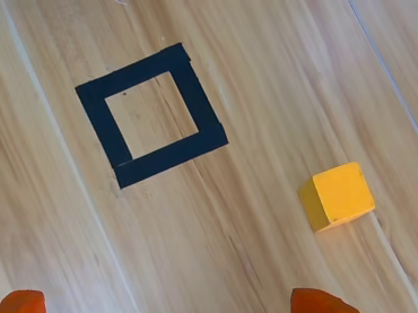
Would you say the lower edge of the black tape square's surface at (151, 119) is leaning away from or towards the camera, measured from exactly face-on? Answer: towards
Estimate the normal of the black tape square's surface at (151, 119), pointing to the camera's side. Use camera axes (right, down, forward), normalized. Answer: (0.10, -0.35, -0.93)
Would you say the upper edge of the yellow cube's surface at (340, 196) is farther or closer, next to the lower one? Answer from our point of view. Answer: farther
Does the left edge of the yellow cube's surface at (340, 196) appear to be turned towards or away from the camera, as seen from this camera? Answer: towards
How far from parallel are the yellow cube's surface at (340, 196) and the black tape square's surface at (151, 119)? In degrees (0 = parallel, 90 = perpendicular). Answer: 1 degree
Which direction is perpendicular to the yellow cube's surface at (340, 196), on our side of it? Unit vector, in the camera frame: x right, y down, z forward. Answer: (0.08, -0.33, -0.94)
